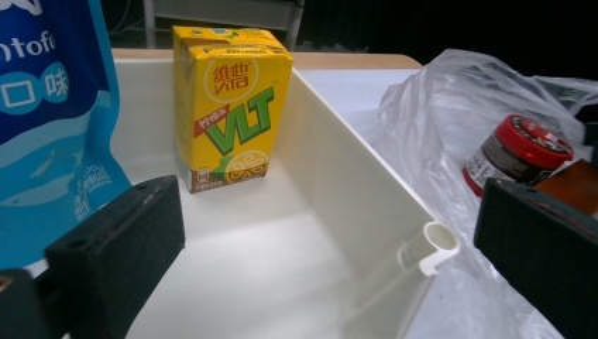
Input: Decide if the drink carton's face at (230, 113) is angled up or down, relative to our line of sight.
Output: down
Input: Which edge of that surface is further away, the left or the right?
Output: right
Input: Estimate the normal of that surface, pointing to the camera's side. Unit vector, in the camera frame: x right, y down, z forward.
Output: [0.50, 0.65, -0.57]
